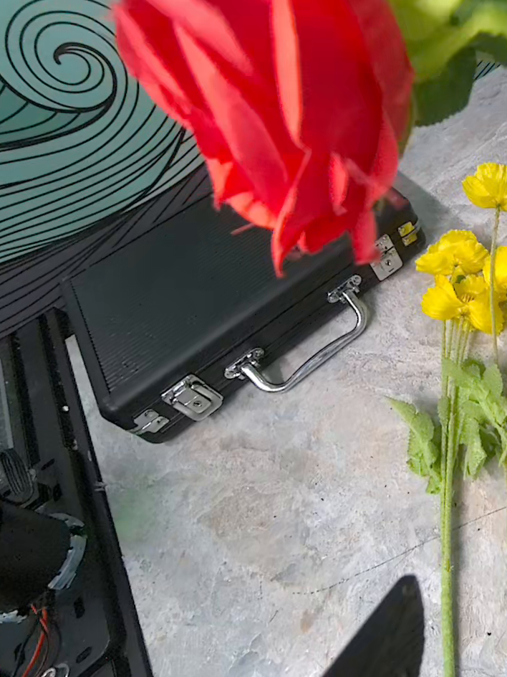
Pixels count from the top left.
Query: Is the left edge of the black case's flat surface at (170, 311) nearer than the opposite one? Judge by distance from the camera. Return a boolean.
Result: False
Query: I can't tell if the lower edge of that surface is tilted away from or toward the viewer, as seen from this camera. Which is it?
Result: Toward.
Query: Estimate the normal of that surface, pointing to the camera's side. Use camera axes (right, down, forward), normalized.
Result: (-0.53, -0.55, -0.64)
